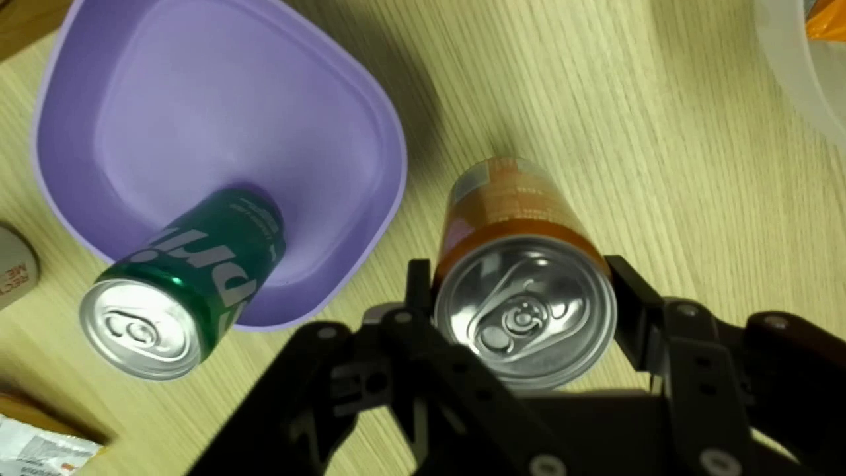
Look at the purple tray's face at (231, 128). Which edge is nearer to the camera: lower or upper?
Upper

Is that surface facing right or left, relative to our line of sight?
Left

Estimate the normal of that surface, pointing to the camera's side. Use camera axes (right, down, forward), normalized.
[-0.07, 0.39, -0.92]

